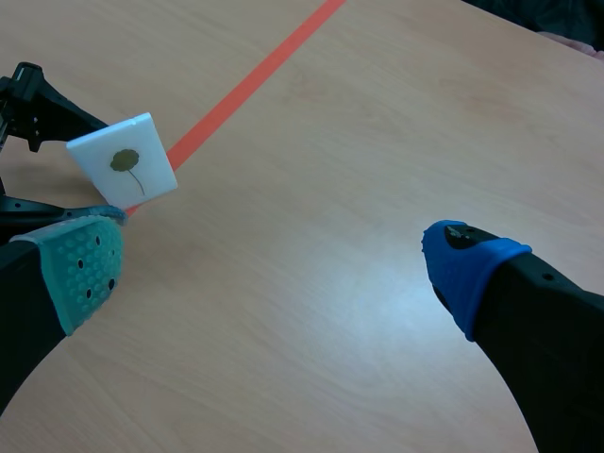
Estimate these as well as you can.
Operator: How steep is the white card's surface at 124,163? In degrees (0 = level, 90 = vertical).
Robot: 83 degrees.
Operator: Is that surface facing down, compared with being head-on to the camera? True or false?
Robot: True.
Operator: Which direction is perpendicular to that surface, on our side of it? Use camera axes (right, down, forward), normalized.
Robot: [0.39, 0.77, -0.50]
